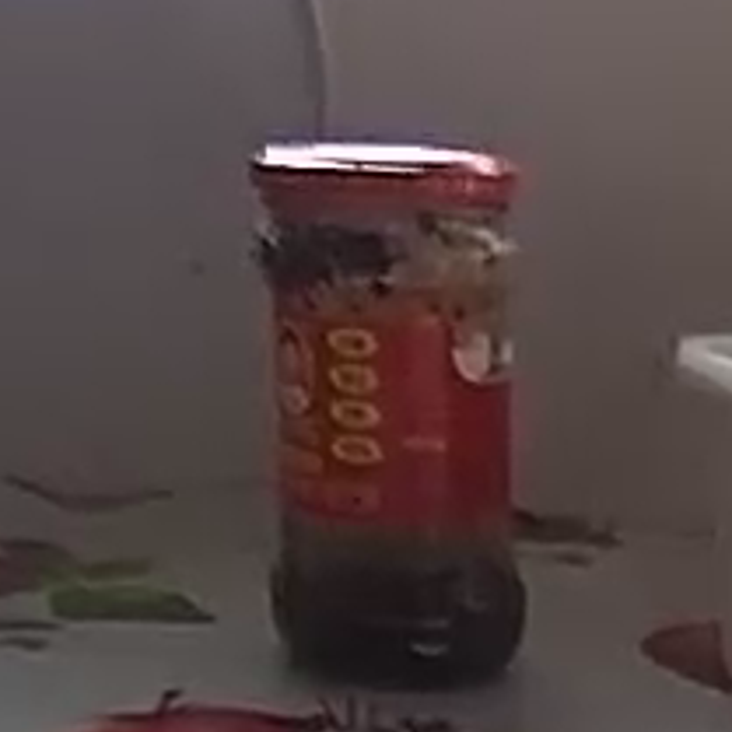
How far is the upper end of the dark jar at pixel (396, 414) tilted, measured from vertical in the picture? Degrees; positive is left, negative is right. 2
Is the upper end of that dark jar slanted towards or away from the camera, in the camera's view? Towards.
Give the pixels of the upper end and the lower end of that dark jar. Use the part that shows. (382, 144) and (402, 686)
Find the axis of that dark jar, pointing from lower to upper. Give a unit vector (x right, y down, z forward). x=0.00, y=-0.99, z=-0.17
